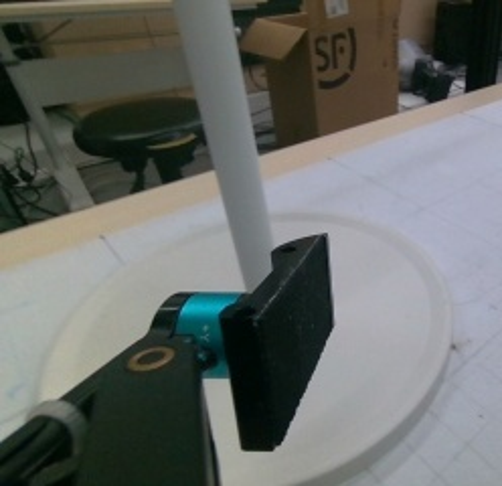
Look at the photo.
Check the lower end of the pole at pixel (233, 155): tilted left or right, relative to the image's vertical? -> right
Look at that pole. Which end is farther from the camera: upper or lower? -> lower
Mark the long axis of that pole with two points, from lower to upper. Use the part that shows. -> (265, 287) and (197, 0)
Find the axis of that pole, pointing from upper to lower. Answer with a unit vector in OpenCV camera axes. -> x=0.18, y=0.80, z=0.57
